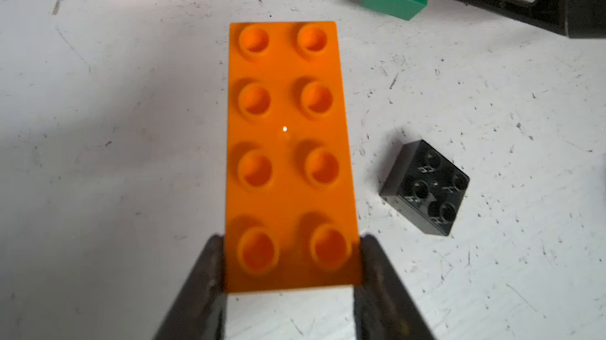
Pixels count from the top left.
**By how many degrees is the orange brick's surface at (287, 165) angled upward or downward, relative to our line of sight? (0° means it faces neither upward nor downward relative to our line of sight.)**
8 degrees up

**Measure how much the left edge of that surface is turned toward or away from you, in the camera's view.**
4 degrees toward

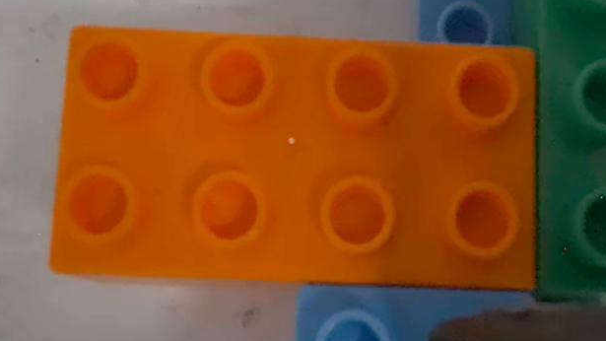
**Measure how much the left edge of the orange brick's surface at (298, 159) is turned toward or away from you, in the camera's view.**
6 degrees away

